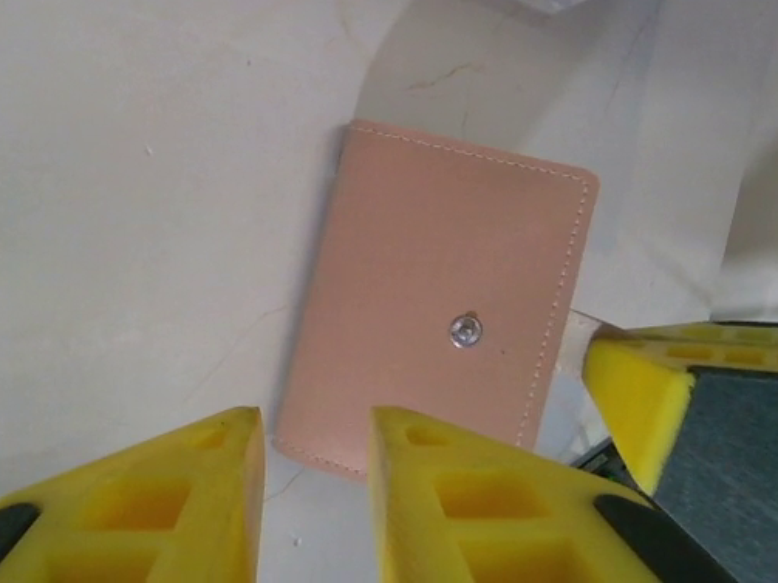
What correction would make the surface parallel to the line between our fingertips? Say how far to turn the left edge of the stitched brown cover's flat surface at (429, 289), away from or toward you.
Turn it 14° toward me
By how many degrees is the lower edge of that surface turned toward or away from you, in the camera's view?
7° away
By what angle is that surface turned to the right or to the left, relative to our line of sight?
4° left
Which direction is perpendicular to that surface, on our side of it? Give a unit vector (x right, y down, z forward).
(-0.13, 0.13, -0.98)
